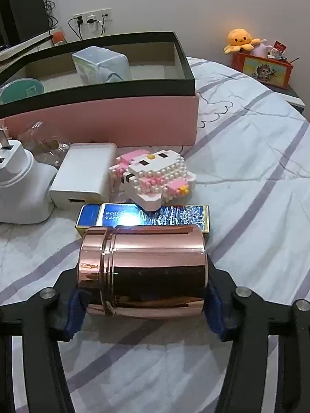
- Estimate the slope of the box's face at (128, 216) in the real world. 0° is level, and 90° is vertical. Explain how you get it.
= Normal (right, down, forward): (-0.07, -0.56, -0.82)
Up: (-0.03, -0.57, -0.82)
Result: 2°
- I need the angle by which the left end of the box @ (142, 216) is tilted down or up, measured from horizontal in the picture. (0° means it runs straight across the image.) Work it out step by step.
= Ends: left (75, 215); right (209, 216)
Result: 0°
